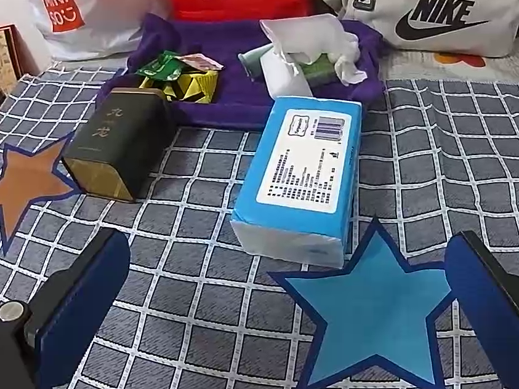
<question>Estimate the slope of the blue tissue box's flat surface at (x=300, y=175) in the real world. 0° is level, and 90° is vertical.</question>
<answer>2°</answer>
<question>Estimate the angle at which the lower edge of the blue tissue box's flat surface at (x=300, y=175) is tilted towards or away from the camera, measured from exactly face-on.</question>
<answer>towards by 39°</answer>
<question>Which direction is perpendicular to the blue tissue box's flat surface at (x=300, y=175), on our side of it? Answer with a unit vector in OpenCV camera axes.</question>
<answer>(-0.14, -0.59, -0.80)</answer>
